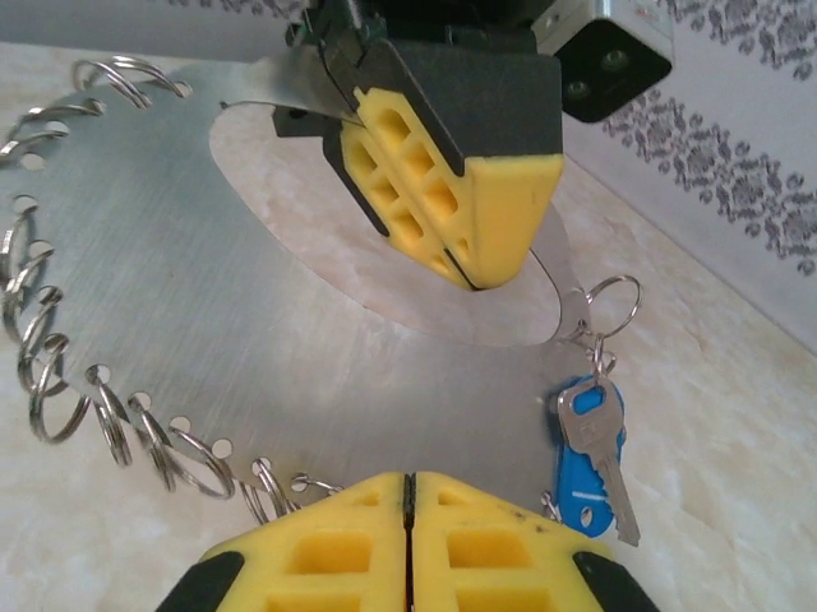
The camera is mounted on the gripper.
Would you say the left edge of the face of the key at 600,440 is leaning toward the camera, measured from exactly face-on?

yes

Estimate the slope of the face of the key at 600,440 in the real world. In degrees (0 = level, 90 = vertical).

36°

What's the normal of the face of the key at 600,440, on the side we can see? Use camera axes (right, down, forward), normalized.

(0.41, -0.16, -0.90)

